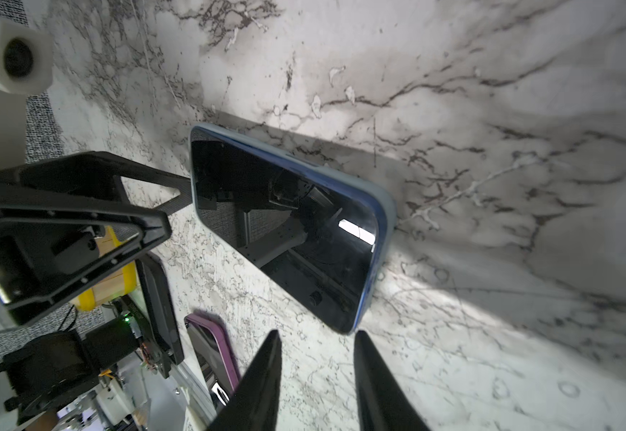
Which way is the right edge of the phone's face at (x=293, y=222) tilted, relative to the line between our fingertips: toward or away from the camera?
toward the camera
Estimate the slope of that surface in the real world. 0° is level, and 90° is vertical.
2°
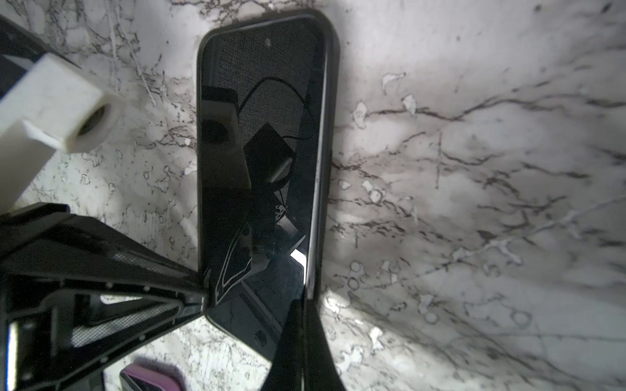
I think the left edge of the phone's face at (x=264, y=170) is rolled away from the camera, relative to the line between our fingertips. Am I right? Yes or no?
yes
